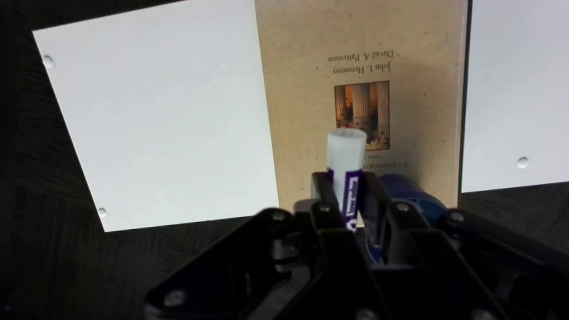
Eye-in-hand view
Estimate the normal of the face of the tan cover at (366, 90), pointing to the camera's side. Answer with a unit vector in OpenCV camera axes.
[-0.10, 0.30, -0.95]
